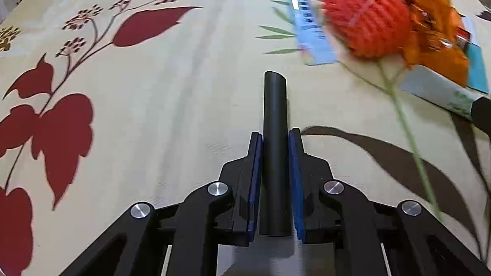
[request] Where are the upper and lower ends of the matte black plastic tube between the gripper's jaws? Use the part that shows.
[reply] (277, 71) and (276, 237)
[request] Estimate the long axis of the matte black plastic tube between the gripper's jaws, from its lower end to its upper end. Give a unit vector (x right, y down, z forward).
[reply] (0.07, -0.88, 0.47)
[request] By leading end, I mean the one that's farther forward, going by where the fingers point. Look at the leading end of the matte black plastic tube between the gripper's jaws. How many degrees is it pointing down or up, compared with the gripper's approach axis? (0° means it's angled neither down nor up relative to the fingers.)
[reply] 33 deg up.
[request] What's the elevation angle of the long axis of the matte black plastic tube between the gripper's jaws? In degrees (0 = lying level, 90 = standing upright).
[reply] 1 deg.
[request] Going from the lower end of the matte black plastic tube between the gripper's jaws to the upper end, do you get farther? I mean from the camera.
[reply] Yep.
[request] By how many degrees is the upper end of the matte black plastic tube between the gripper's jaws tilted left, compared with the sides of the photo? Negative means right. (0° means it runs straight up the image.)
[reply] 0
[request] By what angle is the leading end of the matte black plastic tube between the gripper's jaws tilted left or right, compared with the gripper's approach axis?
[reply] 1 deg right.
